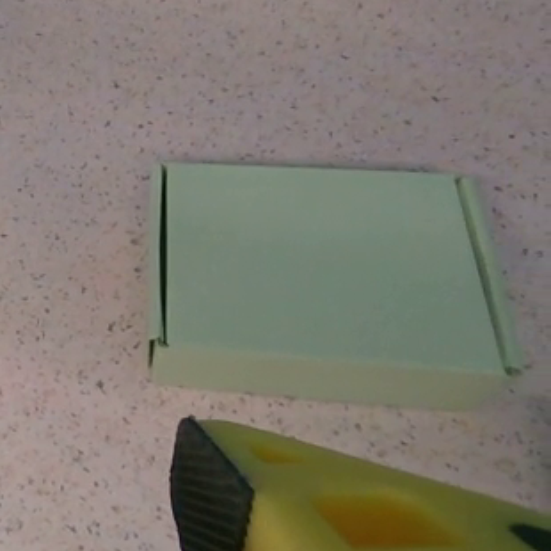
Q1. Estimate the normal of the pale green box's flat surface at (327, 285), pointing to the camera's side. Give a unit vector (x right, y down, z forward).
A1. x=0.21, y=-0.45, z=-0.87

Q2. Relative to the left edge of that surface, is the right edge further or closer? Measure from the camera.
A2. further

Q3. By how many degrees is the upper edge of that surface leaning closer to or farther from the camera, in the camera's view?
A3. 27° farther from the camera

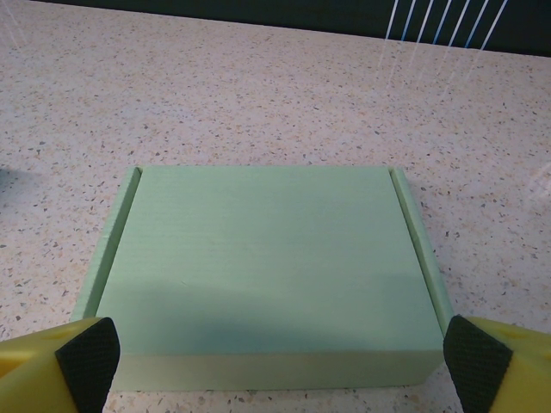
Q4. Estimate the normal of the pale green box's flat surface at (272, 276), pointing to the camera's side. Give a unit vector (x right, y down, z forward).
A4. x=0.02, y=-0.64, z=-0.77

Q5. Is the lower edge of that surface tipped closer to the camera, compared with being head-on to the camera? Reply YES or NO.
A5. YES

